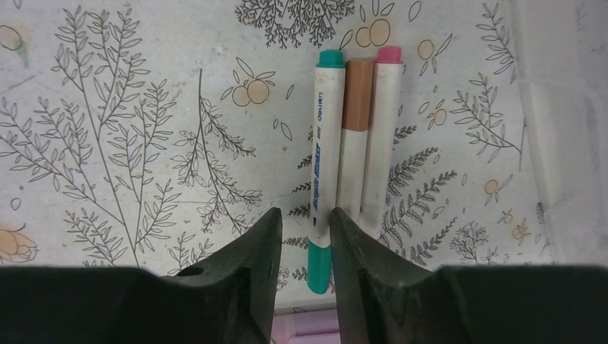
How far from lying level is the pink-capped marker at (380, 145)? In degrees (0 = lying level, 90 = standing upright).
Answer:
1°
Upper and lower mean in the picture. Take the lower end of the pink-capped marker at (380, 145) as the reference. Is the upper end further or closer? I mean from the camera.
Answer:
closer
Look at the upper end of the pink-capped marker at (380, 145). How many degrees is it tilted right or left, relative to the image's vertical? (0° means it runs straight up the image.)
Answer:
6° right
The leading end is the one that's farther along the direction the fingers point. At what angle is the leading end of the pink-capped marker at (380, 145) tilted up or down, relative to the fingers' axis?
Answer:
61° up
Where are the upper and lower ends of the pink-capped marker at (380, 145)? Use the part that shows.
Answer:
(391, 46) and (370, 238)
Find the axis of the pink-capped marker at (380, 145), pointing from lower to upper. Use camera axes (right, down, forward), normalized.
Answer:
[0.02, -0.94, -0.35]
